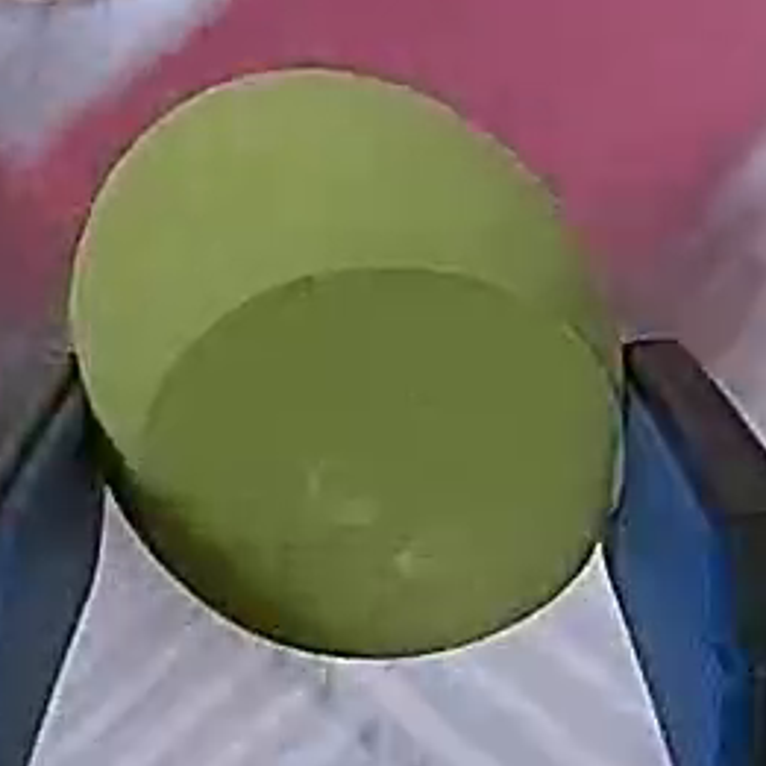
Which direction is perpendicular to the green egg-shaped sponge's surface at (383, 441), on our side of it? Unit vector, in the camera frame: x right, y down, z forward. [0.04, 0.44, -0.90]
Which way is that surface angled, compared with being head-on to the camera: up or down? Down.
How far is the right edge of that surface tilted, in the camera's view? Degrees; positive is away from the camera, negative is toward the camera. 3
